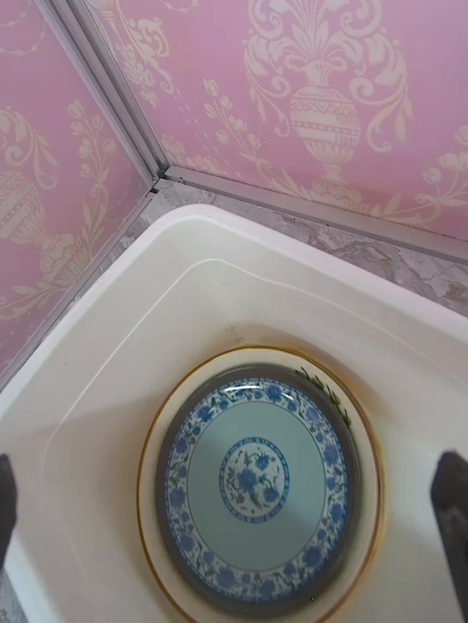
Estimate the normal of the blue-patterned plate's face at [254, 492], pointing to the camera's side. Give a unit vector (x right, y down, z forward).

x=-0.28, y=-0.48, z=-0.83

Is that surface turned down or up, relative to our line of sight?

up

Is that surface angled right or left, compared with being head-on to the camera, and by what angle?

left by 14°

